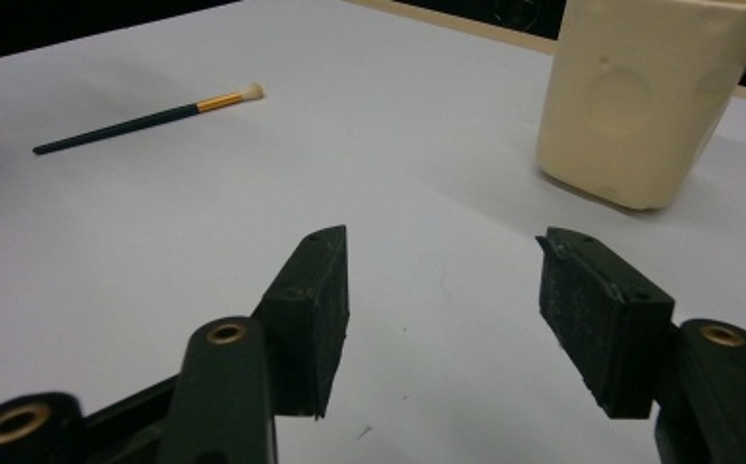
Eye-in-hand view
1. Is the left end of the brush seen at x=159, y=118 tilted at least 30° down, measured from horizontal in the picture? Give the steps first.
Ends: left x=33, y=152; right x=263, y=90
Result: Nope.
